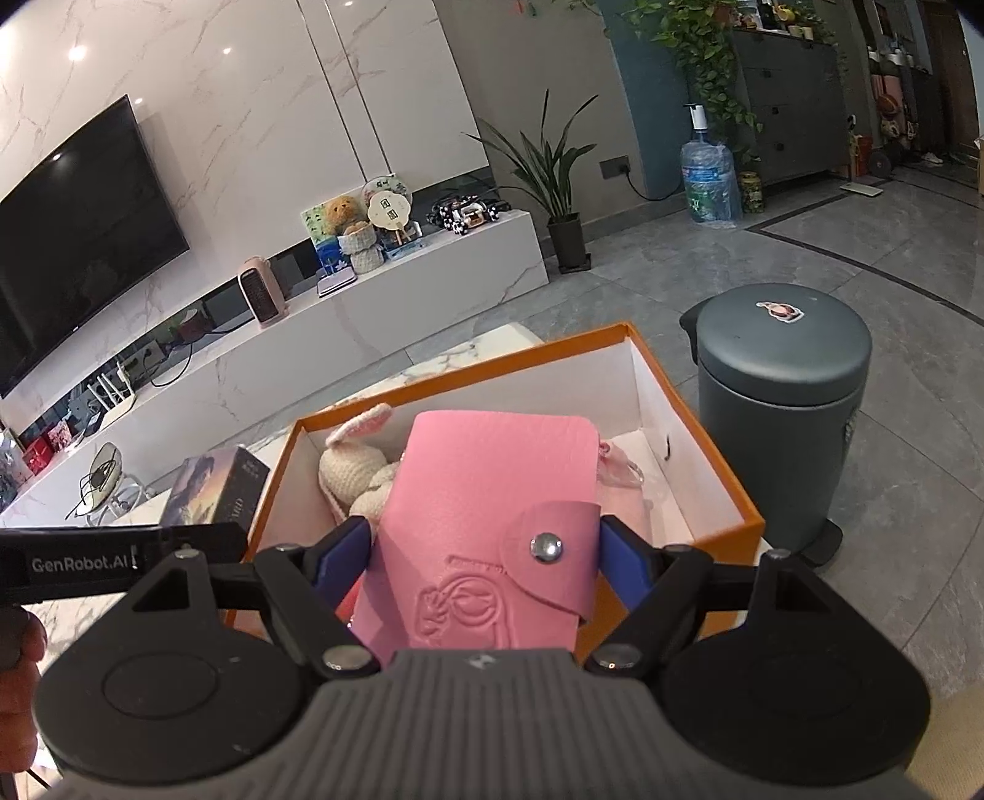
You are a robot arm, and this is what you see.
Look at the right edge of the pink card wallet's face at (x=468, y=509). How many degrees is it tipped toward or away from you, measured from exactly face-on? 9 degrees toward.
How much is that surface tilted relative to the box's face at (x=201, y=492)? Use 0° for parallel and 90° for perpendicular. 16 degrees.
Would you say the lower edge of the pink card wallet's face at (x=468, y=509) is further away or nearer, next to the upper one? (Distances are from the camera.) Nearer.
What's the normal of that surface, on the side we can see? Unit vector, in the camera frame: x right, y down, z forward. x=-0.10, y=-0.64, z=-0.76
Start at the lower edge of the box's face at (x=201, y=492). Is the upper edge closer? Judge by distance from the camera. No.
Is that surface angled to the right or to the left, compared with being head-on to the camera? Left.
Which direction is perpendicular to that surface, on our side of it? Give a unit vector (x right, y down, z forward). x=-0.37, y=-0.61, z=-0.70
